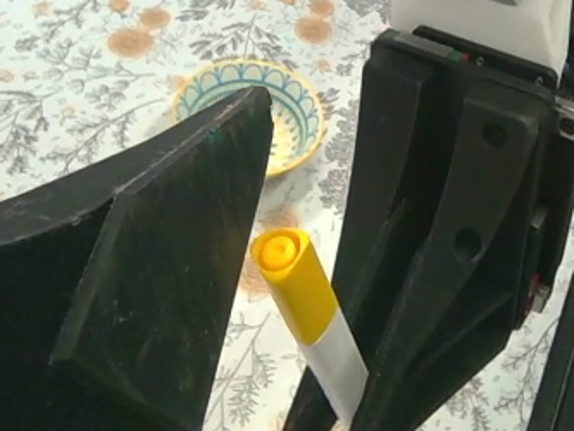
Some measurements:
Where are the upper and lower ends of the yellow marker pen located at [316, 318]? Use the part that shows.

[274, 228] and [362, 416]

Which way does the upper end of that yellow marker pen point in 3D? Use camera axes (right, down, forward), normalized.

(-0.26, -0.56, -0.78)

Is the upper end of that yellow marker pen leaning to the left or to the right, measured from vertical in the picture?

Left

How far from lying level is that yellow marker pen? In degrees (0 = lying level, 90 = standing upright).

68 degrees

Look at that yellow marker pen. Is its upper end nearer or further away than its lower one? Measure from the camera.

Nearer

